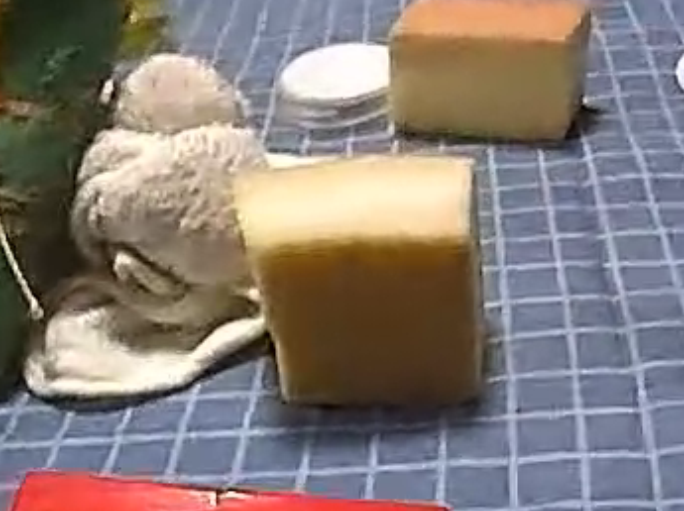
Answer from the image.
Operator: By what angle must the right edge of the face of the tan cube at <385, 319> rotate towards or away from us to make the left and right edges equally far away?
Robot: Turn it away from us by 3°
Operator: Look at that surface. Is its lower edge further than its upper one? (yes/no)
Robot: Yes
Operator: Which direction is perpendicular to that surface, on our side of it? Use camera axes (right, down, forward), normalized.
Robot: (-0.07, 0.46, -0.88)
